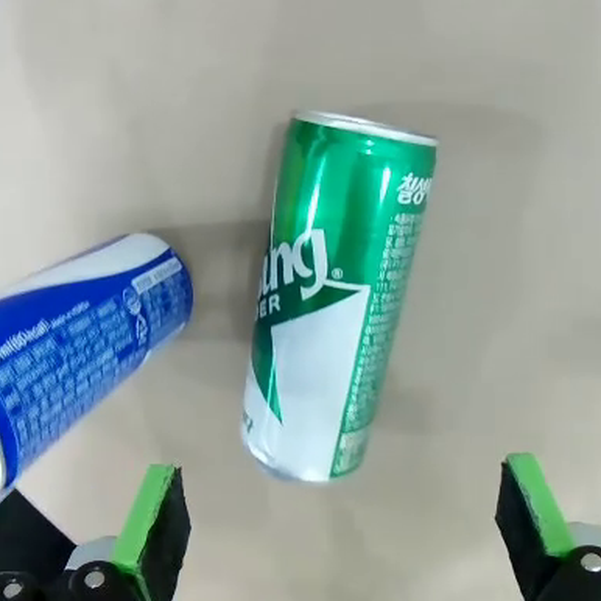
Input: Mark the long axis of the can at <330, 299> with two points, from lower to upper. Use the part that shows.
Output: <295, 479> and <367, 120>
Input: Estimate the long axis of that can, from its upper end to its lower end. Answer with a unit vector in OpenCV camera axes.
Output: [-0.17, 0.93, 0.33]
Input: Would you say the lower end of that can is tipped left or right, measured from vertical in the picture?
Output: Left.
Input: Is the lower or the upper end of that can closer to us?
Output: Upper.
